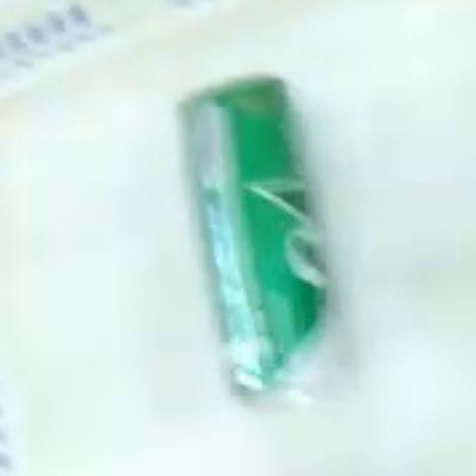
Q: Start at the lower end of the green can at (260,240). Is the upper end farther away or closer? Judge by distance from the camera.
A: Farther away
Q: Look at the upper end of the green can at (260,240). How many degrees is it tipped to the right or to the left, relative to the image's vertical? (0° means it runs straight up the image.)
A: Left by 11°
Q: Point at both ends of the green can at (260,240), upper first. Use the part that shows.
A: (234,81) and (293,398)
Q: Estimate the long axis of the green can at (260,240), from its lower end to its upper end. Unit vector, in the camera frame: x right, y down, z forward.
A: (-0.20, -0.95, 0.24)
